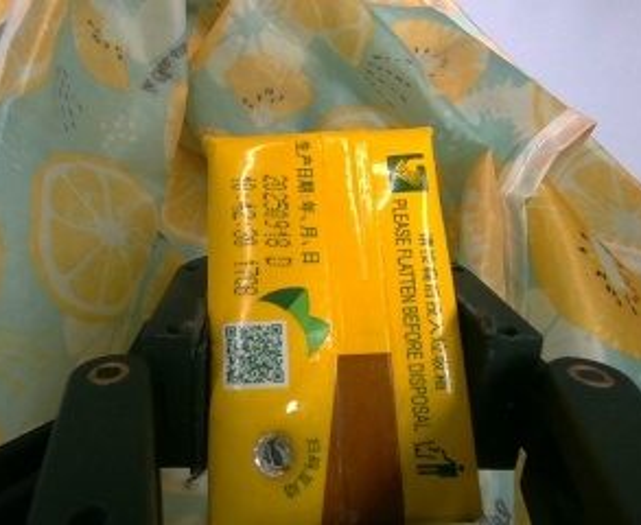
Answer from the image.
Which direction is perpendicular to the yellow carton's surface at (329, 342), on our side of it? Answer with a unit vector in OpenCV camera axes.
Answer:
x=0.08, y=-0.21, z=-0.97
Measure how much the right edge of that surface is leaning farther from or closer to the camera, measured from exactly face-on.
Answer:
5 degrees farther
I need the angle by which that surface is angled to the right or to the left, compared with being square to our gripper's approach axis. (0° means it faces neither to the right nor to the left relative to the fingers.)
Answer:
1 degree left
